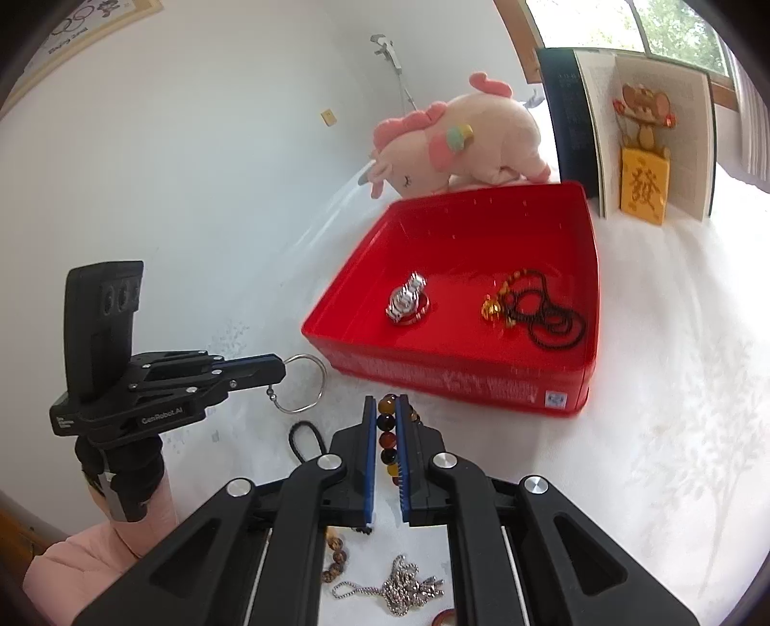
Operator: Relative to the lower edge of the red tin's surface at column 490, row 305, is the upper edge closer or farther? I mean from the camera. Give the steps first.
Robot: Normal (right, down, forward): [-0.43, -0.64, -0.63]
Result: farther
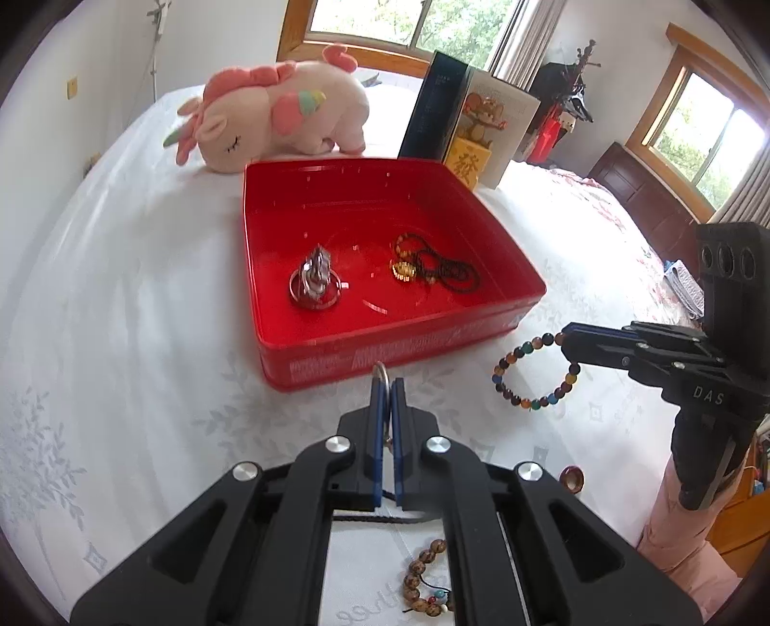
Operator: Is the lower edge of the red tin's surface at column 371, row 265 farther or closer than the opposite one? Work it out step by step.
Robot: Normal (right, down, forward): [0.22, -0.57, -0.79]
Result: closer
